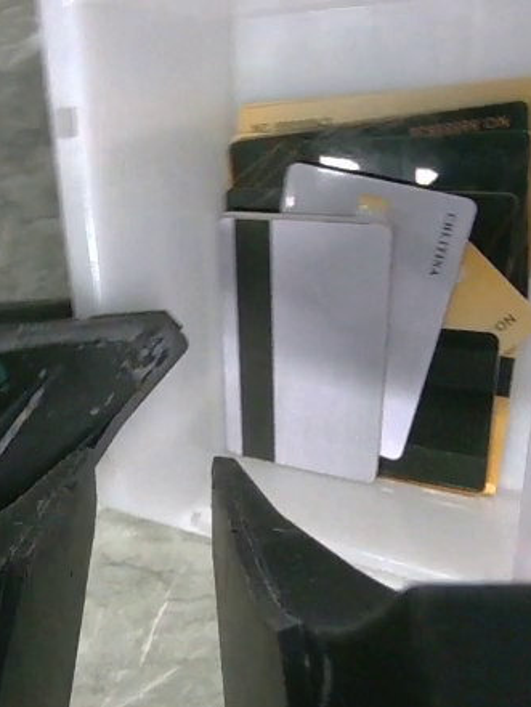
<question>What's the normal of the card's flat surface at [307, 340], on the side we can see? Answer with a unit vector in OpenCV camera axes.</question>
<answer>x=-0.25, y=0.38, z=-0.89</answer>
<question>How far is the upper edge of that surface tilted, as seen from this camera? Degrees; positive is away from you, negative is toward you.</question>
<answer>-22</answer>
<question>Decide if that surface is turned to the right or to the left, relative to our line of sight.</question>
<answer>Left</answer>
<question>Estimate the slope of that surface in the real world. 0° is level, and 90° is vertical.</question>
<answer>22°</answer>
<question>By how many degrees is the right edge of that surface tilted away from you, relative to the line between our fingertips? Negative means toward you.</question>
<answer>-21</answer>
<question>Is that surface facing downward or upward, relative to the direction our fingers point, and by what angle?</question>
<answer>Up by 23°</answer>
